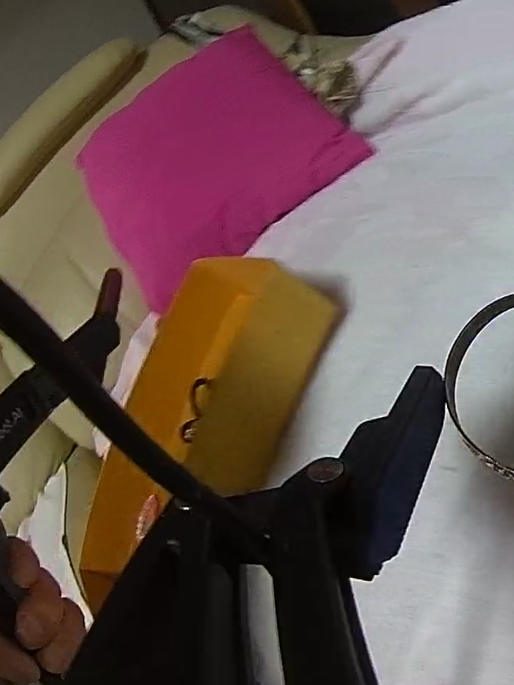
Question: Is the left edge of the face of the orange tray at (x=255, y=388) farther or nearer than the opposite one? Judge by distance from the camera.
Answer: Nearer

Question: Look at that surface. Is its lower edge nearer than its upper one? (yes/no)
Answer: No

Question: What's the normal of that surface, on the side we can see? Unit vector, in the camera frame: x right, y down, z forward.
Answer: (0.44, 0.12, -0.89)

